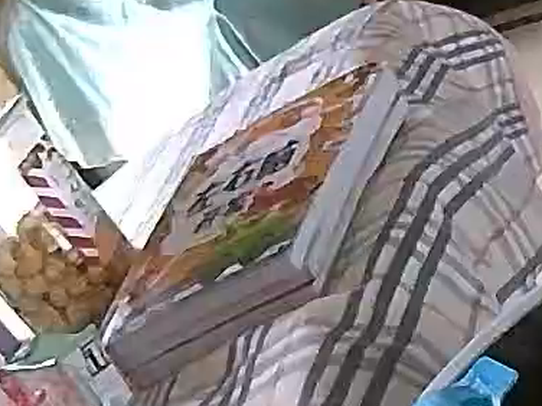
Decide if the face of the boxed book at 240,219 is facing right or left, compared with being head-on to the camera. left
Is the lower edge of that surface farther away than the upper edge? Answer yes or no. no
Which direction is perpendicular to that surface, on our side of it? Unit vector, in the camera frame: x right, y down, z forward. (-0.61, -0.72, -0.35)
